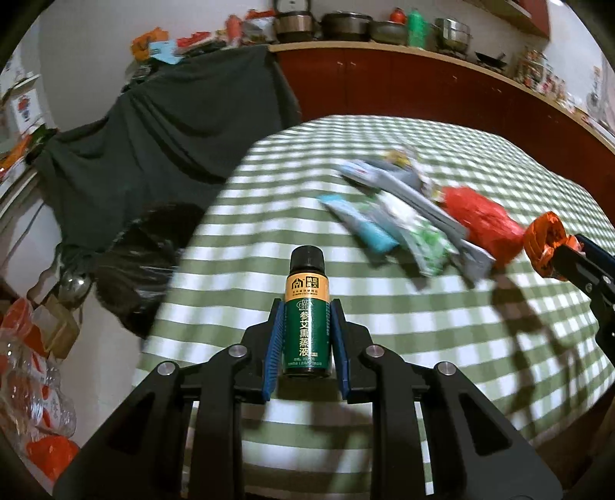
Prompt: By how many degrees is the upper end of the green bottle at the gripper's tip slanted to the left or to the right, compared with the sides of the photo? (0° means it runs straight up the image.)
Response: 0°.

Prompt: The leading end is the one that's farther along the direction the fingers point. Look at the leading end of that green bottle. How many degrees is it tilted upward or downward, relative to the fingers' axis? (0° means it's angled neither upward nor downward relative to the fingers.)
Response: 37° upward.

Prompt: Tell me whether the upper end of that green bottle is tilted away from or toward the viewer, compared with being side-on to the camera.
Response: Away from the viewer.

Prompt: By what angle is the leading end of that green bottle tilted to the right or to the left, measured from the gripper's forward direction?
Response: 0°.

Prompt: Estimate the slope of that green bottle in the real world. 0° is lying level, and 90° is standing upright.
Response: 3°.

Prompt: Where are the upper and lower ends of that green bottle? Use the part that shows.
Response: (308, 245) and (308, 376)

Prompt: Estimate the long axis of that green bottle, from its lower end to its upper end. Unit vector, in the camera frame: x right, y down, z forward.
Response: [0.00, -0.79, 0.61]

